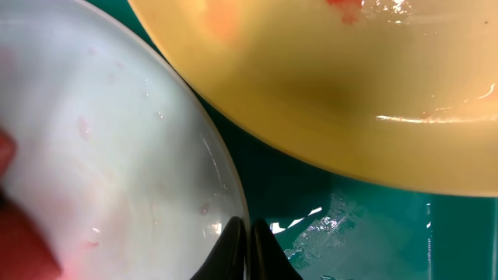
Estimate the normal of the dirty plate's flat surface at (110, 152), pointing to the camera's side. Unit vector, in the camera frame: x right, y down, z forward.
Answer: [-0.15, 0.21, -0.97]
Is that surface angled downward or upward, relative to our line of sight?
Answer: Downward
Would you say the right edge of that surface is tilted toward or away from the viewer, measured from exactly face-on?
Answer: Toward the viewer
